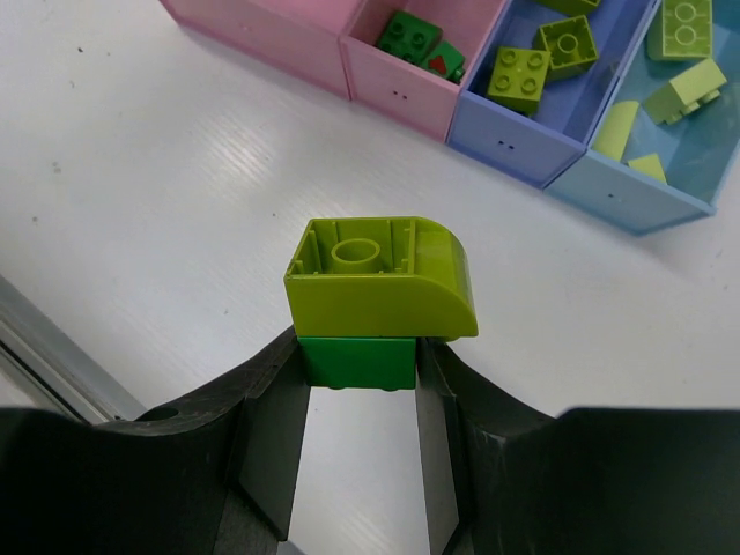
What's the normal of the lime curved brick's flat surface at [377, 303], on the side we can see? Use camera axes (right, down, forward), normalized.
[-0.09, 0.65, -0.76]
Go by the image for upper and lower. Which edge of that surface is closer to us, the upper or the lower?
The upper edge.
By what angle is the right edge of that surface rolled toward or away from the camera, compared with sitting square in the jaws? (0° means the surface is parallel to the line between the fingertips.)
Toward the camera by 4 deg.
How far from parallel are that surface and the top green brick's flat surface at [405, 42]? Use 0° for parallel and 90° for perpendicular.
53 deg.
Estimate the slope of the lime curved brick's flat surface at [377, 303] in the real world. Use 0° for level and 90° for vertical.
45 deg.
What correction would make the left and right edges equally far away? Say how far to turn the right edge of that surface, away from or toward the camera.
Turn it away from the camera by 6 deg.
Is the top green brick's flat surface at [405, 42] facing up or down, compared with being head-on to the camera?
Up.
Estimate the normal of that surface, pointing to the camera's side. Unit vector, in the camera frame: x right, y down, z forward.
[-0.03, -0.23, -0.97]
